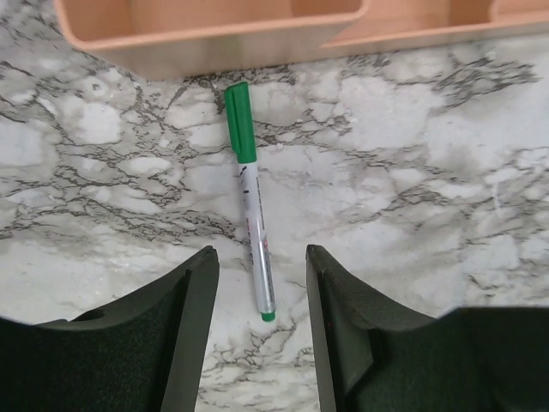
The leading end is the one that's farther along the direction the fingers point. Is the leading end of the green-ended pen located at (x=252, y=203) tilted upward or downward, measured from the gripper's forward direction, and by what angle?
upward by 57°

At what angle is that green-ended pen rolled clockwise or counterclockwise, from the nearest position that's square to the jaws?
counterclockwise by 8°

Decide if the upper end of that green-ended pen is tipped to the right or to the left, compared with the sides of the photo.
to the left

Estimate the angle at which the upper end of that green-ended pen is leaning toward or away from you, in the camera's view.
toward me by 17°

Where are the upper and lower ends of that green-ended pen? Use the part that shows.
(x=235, y=83) and (x=269, y=321)

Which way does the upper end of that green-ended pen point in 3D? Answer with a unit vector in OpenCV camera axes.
[-0.12, -0.95, -0.28]

